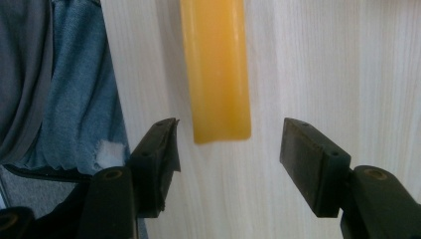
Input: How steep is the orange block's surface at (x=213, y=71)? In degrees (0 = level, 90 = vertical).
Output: 4°
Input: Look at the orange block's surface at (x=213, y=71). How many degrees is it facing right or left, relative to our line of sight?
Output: 4° right
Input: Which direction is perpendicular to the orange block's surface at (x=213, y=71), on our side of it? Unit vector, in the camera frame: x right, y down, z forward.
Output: (0.05, 0.18, -0.98)
